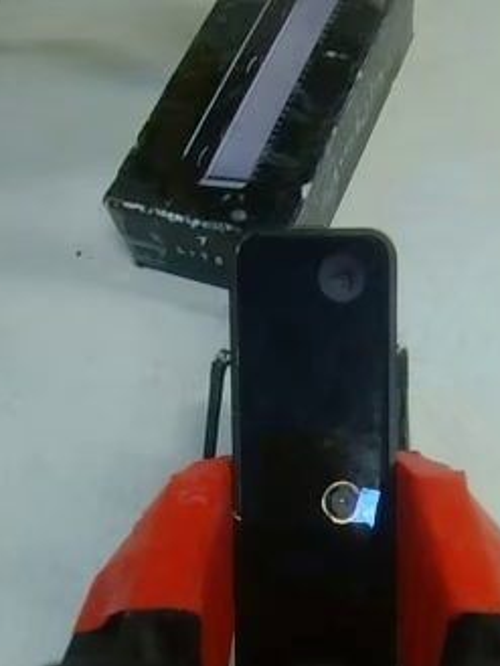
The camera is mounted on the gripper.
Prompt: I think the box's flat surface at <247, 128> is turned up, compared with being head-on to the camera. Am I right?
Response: Yes

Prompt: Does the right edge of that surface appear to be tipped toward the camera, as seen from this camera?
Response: Yes

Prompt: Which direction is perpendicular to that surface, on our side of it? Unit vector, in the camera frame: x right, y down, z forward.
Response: [-0.18, -0.56, -0.81]

